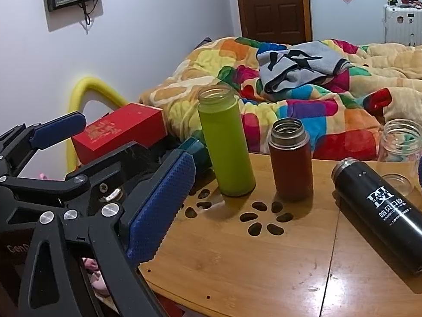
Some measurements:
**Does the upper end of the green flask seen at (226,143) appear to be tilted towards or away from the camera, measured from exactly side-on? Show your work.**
Ends: upper (212,88); lower (242,196)
Axis, lower to upper (right, down, forward): [-0.25, -0.81, -0.53]
Result: towards

